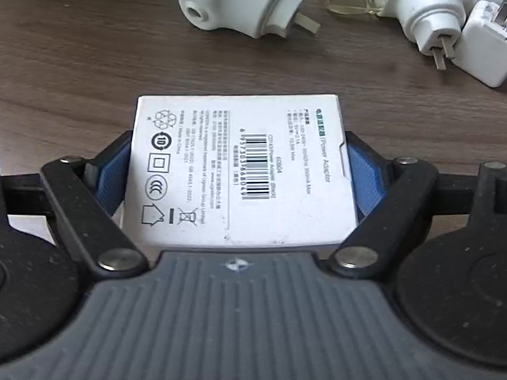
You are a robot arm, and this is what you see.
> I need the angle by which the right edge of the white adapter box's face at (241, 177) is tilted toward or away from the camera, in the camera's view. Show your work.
Normal (right, down, forward): [0.04, -0.35, -0.94]
Result: 1° away
